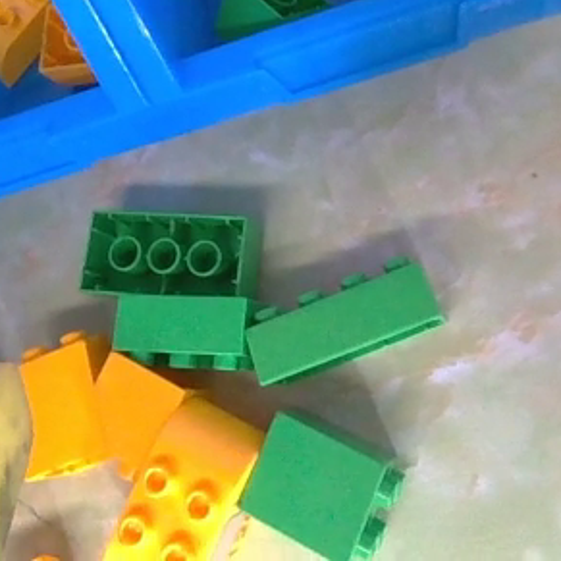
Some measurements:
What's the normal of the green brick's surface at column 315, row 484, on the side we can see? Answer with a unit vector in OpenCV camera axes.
(-0.26, -0.14, -0.96)
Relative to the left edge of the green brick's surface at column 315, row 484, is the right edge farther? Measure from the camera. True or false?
False.
